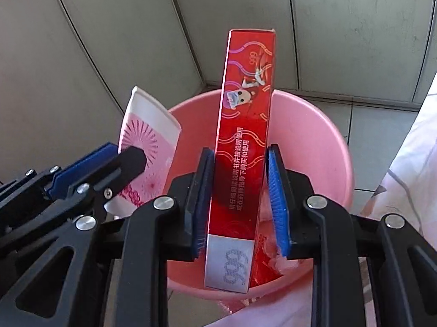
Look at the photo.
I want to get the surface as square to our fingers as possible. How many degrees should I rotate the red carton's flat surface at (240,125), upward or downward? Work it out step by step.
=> Normal (right, down, forward): [-0.15, 0.07, -0.99]
Fingers: [0.07, -0.52, 0.85]
Result: turn it 27° down
